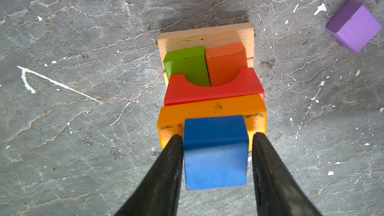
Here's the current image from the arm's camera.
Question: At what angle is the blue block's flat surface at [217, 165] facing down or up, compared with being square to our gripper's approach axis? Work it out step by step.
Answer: Normal (right, down, forward): [-0.04, 0.62, -0.78]
Fingers: [0.09, -0.71, 0.69]
Result: up by 7°

